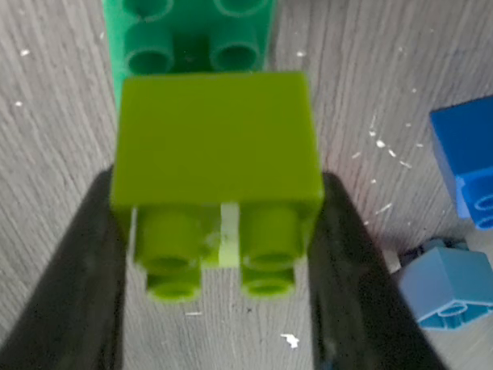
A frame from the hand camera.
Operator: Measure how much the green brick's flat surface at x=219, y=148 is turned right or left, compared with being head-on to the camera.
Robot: right by 2°
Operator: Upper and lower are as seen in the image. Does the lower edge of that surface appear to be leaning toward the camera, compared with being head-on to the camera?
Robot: yep
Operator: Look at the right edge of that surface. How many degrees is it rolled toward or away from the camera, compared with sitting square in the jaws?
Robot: away by 2°
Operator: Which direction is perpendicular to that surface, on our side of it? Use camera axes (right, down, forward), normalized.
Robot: [0.06, -0.29, -0.95]
